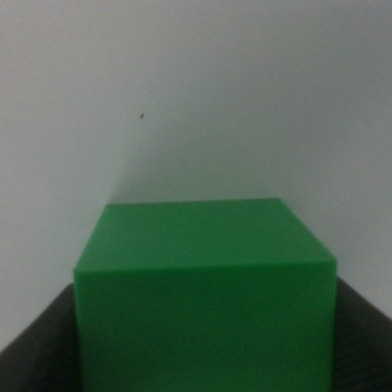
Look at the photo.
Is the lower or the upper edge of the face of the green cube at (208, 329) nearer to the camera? The upper edge
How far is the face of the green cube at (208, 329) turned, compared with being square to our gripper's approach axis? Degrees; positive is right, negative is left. 3
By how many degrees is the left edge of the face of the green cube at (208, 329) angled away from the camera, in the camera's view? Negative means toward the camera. -6
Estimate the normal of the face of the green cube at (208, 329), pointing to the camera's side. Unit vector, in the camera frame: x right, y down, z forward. x=0.06, y=0.18, z=-0.98
